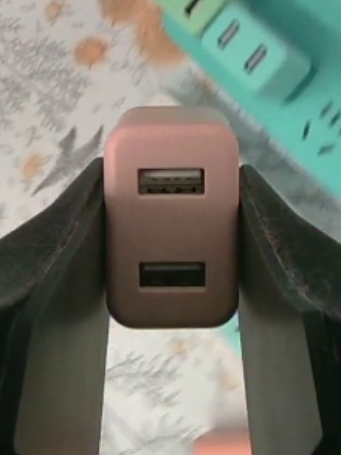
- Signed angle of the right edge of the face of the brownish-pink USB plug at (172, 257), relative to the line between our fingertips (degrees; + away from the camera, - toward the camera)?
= 1
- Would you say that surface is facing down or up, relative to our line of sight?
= Down
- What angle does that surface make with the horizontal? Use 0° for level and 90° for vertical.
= 28 deg
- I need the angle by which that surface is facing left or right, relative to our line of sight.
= 0 deg
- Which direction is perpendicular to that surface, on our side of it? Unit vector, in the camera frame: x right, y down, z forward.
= x=-0.01, y=0.26, z=-0.96
